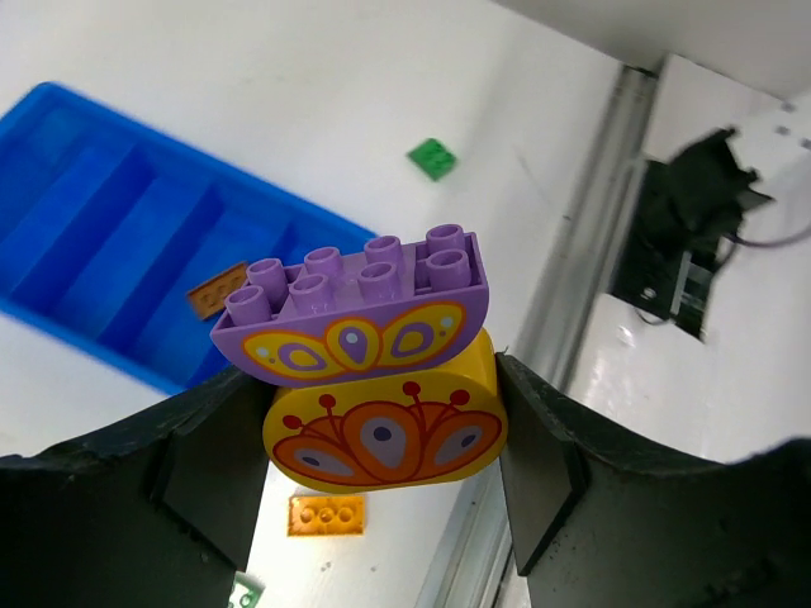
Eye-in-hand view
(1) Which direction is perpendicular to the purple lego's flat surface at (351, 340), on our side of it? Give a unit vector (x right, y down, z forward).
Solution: x=-0.03, y=0.53, z=-0.85
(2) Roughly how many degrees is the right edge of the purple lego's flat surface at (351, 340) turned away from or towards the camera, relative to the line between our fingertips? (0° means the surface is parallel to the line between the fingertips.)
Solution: Towards the camera by 1°.
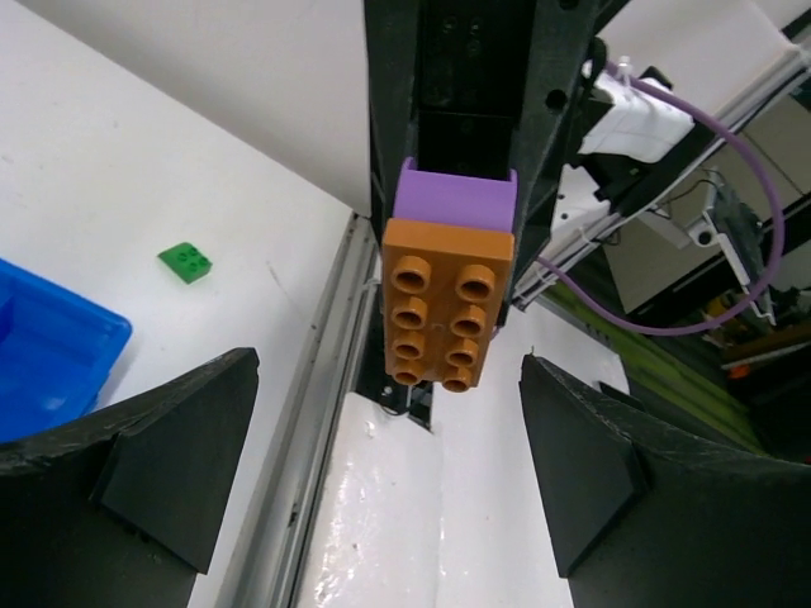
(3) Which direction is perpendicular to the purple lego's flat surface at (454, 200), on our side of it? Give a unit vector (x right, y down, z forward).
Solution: x=-0.04, y=-0.34, z=-0.94
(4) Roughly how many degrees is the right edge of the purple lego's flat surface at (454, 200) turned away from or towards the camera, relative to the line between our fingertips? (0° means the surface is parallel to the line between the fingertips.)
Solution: Towards the camera by 2°.
